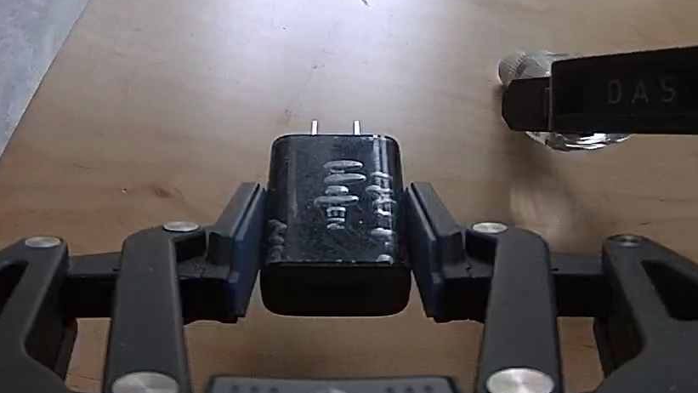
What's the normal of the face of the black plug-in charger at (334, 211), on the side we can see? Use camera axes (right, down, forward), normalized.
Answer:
x=-0.03, y=-0.67, z=-0.74
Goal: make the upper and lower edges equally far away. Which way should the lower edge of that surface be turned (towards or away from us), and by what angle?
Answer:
turn it 41 deg away from us
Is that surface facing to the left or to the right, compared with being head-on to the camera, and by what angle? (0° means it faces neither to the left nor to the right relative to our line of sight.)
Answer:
4 deg to the left
